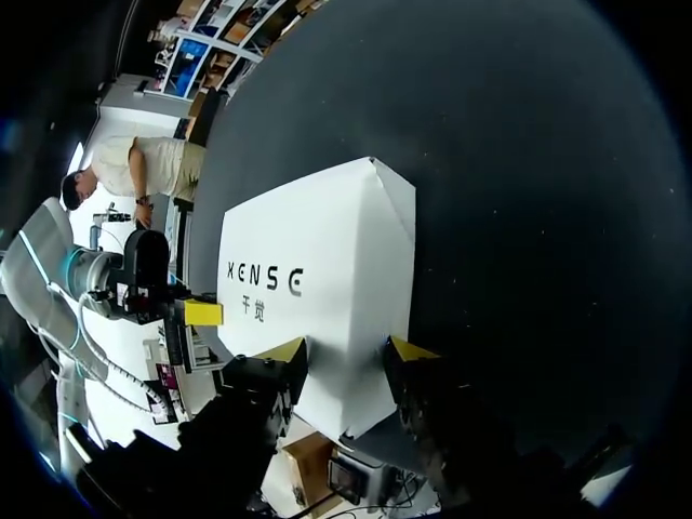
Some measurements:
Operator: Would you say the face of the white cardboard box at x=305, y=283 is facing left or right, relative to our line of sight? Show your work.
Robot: Normal (right, down, forward): x=-0.66, y=-0.07, z=-0.75
Result: left
